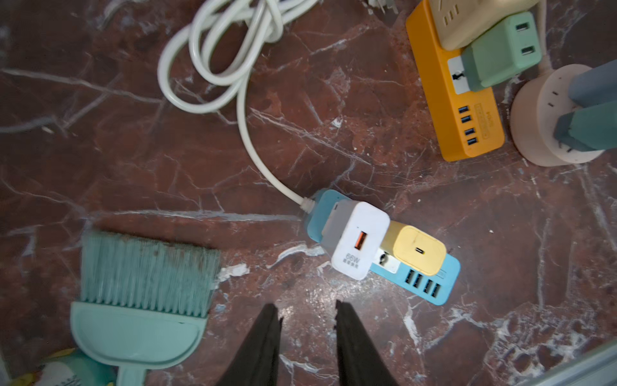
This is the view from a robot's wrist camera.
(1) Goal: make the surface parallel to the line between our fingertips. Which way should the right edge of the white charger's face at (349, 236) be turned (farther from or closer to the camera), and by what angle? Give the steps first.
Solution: Normal (right, down, forward): (0.12, 0.02, -0.99)
Line between the fingertips: (1.00, 0.00, 0.01)
Result: turn it closer to the camera by 6 deg
